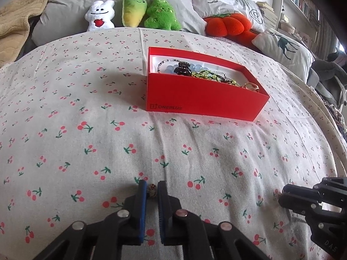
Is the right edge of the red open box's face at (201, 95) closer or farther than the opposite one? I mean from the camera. farther
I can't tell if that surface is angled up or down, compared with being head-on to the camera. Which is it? down
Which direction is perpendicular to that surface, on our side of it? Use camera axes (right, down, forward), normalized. [0.11, 0.75, -0.66]
